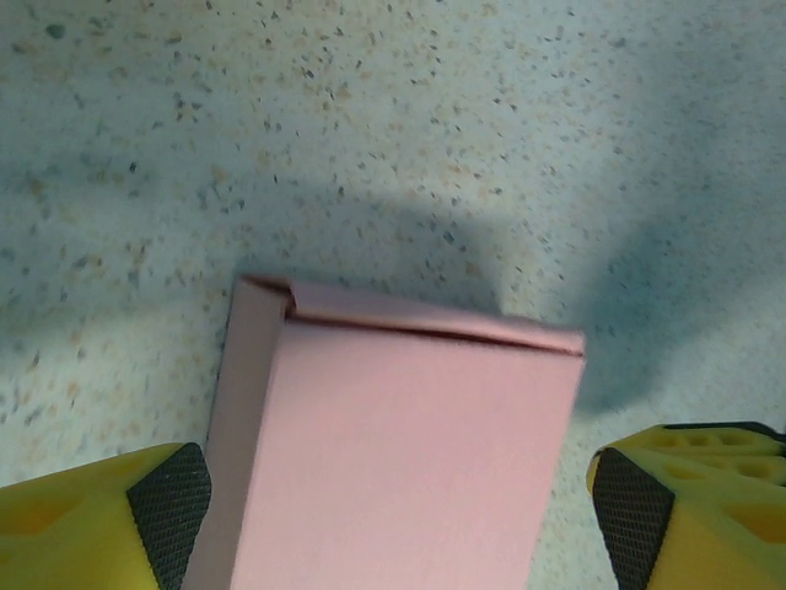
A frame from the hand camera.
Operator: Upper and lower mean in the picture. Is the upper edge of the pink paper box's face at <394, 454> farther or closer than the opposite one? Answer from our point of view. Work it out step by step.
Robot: Normal (right, down, forward): x=0.50, y=0.17, z=-0.85
Result: closer
